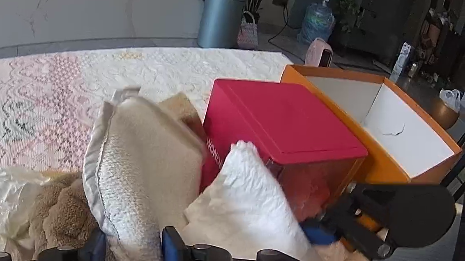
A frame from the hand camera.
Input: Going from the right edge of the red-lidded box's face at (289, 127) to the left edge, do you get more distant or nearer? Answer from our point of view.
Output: Nearer.
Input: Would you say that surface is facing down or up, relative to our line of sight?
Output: Up.
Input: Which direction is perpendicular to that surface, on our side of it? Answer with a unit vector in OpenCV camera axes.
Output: x=0.29, y=-0.78, z=-0.55
